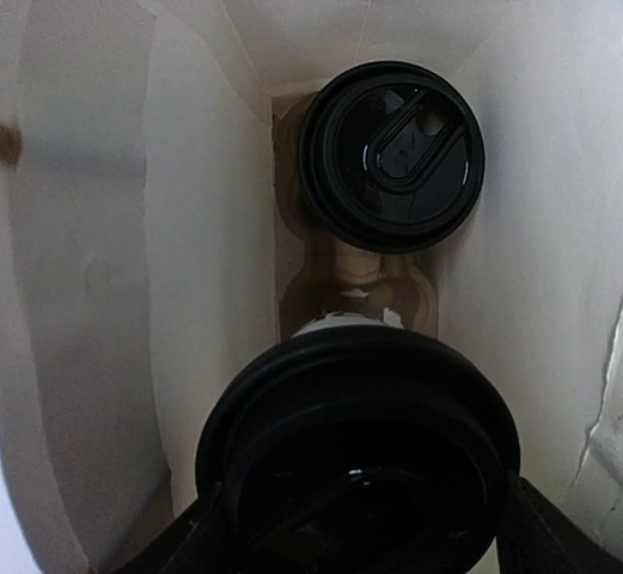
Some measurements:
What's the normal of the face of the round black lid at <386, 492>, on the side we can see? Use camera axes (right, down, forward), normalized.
x=-0.02, y=0.11, z=-0.99

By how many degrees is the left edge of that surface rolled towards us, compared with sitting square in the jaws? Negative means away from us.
6

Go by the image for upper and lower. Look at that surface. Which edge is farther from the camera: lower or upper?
lower

